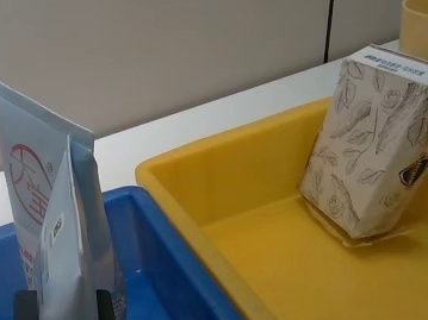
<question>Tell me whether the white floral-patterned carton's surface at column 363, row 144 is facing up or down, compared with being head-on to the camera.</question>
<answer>down</answer>
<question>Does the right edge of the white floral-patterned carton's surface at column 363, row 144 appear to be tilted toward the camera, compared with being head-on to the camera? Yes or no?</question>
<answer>yes</answer>
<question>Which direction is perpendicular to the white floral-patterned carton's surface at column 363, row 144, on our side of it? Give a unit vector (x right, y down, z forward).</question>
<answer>(-0.87, 0.13, -0.48)</answer>
